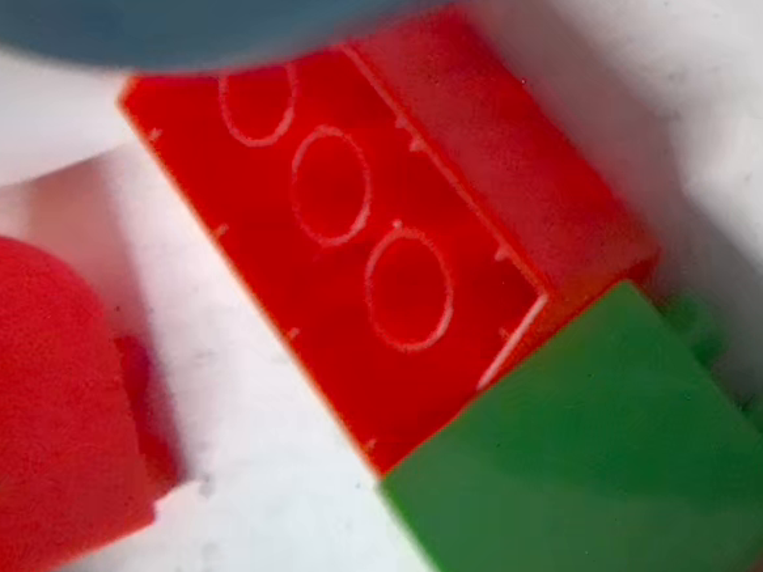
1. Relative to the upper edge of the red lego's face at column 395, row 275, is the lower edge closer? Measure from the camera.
No.
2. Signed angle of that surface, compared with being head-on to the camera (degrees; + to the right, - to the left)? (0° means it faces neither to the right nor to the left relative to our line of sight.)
-49
